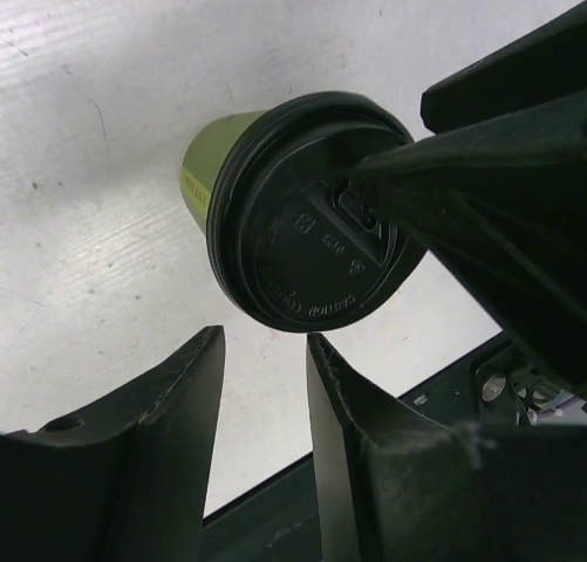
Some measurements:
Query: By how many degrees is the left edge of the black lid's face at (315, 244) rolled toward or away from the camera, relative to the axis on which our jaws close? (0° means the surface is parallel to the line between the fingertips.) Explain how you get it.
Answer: Normal (right, down, forward): (0.41, 0.43, -0.80)
Line between the fingertips: (1.00, 0.01, 0.02)
Result: 23° toward
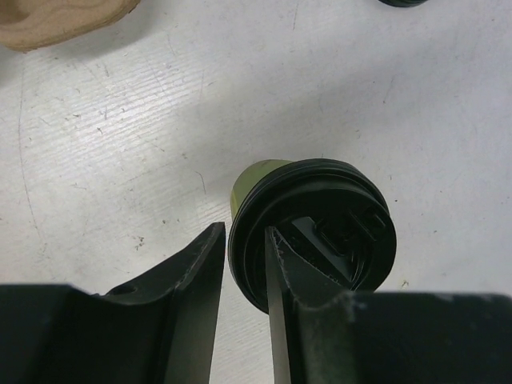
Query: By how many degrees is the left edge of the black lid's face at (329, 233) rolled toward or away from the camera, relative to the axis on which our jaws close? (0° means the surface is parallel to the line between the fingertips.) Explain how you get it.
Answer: Normal (right, down, forward): (0.07, 0.30, -0.95)
Line between the fingertips: (1.00, 0.01, -0.01)
Result: 4° toward
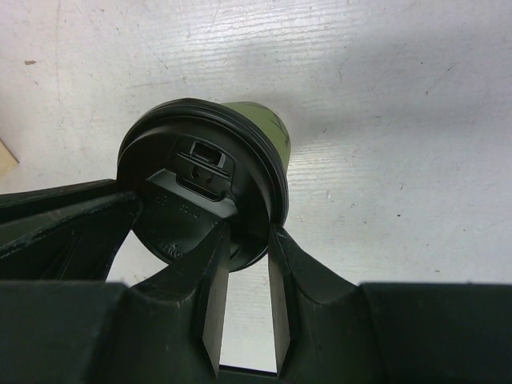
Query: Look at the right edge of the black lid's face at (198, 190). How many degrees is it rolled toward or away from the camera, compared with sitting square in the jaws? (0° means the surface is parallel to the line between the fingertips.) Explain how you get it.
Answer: Normal (right, down, forward): (-0.22, 0.46, -0.86)
Line between the fingertips: (1.00, 0.00, 0.01)
Result: 13° toward
